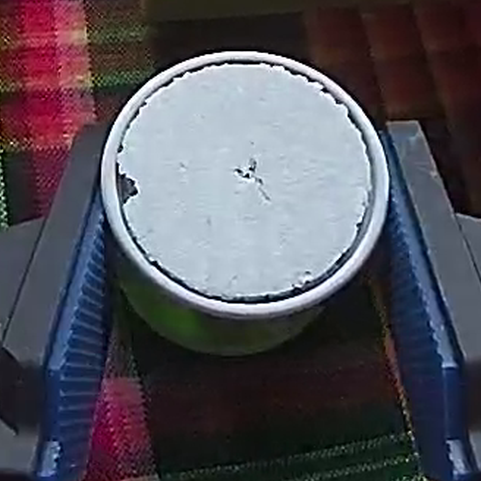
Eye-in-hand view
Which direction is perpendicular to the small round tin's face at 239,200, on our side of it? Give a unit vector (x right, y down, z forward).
[0.07, -0.30, -0.95]
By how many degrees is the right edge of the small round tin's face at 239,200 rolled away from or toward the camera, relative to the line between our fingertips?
4° away from the camera
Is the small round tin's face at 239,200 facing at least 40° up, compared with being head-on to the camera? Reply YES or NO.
NO
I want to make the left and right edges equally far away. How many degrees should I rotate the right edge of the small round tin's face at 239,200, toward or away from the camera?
Turn it 4° toward the camera
